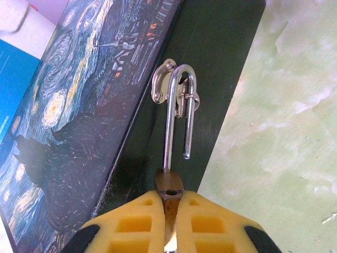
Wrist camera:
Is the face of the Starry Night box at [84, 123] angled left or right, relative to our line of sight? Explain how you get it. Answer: Normal (right, down, forward): [-0.58, -0.30, -0.76]
Result: Left.
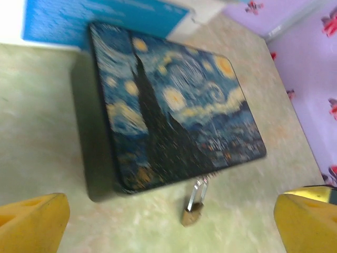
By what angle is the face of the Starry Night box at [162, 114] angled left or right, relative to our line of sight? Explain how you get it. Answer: Normal (right, down, forward): [0.57, -0.37, -0.73]
Result: Right by 37°.
